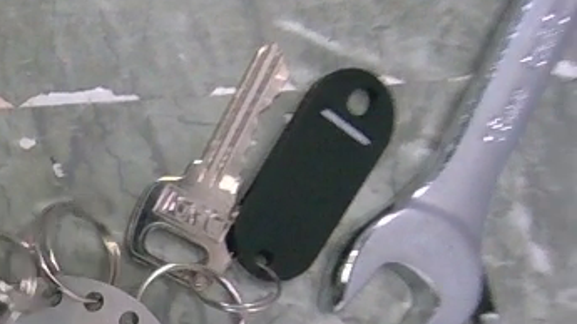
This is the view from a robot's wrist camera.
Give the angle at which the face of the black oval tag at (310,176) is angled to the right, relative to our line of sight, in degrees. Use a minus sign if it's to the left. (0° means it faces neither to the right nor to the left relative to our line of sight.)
33
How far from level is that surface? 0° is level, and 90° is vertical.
1°
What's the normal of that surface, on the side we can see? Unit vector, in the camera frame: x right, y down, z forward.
[0.53, -0.07, -0.85]
